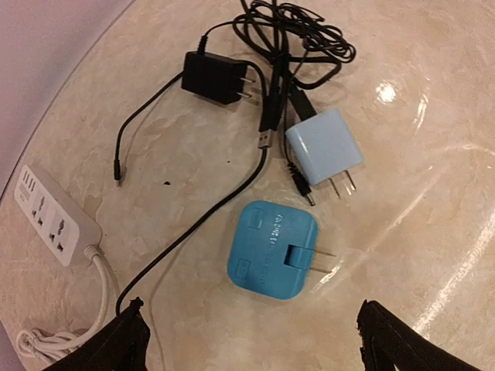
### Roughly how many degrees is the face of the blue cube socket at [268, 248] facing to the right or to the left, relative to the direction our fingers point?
left by 17 degrees

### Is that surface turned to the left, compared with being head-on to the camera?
yes

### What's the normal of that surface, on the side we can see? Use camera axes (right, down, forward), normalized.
[-0.25, -0.17, -0.95]

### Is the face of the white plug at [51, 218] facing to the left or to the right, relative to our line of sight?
left

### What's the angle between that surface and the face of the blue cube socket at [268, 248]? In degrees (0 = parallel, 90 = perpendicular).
1 degree

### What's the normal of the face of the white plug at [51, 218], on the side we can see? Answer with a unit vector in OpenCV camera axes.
[-0.27, -0.17, -0.95]

